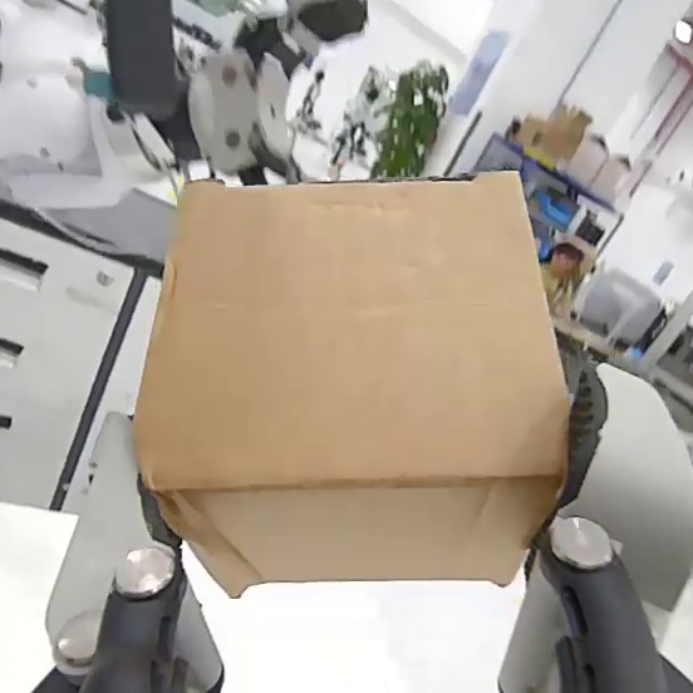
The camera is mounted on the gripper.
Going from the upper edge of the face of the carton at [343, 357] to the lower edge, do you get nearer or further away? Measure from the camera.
nearer
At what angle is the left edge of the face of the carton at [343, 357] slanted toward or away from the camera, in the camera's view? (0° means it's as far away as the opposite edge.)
7 degrees away from the camera
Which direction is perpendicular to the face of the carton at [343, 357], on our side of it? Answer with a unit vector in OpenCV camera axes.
x=-0.09, y=-0.52, z=-0.85
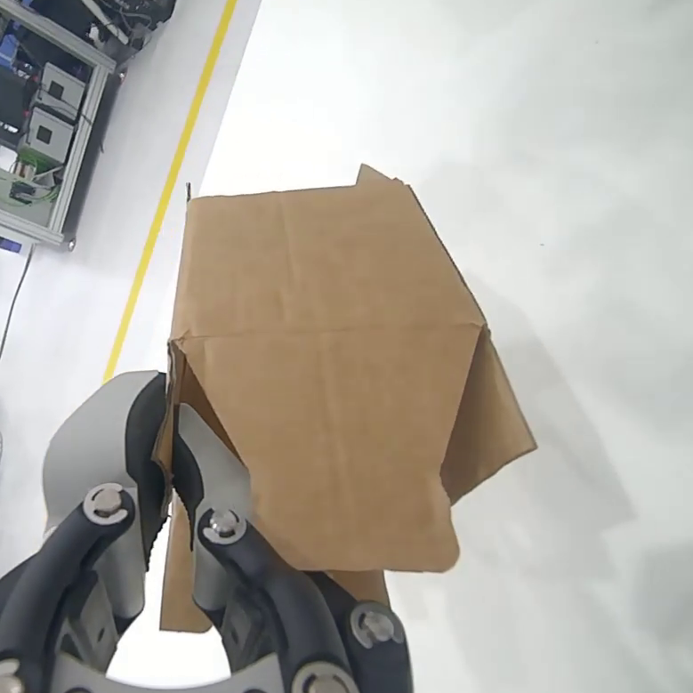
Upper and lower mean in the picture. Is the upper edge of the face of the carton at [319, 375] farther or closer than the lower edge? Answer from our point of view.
farther
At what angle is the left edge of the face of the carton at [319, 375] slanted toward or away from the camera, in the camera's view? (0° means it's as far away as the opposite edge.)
11 degrees toward the camera
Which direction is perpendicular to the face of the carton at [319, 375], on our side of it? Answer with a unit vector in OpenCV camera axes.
x=0.19, y=-0.67, z=-0.72
